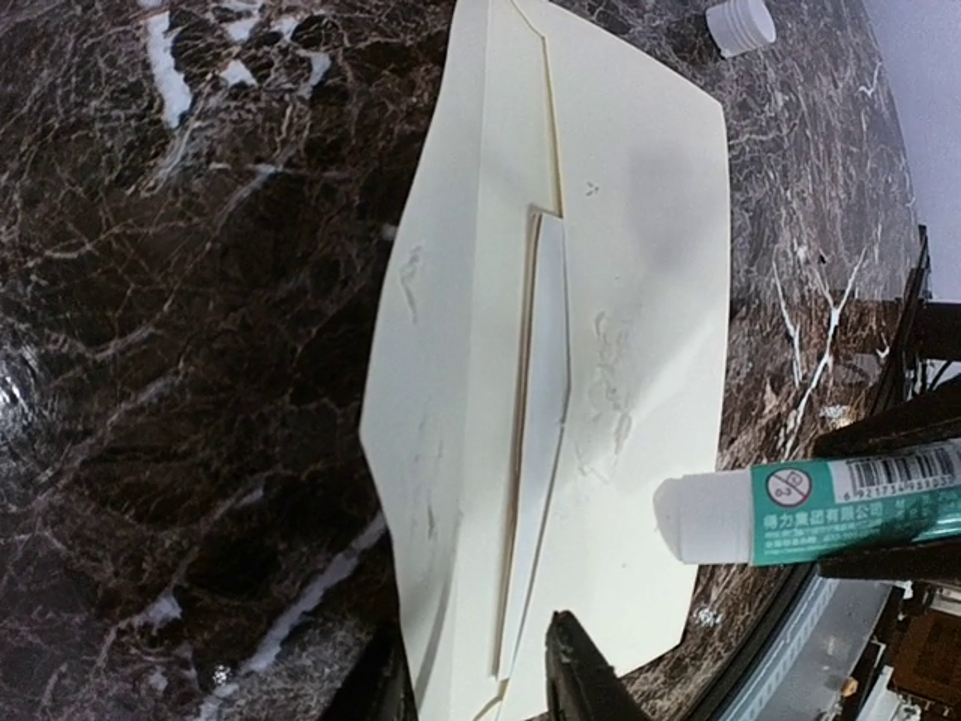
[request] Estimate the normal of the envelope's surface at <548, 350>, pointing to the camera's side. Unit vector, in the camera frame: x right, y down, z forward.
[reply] x=0.55, y=0.07, z=-0.83
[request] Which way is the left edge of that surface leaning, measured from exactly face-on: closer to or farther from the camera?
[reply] closer
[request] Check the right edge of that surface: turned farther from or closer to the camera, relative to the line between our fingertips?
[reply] farther
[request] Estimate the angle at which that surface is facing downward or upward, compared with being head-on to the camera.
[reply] down by 4°
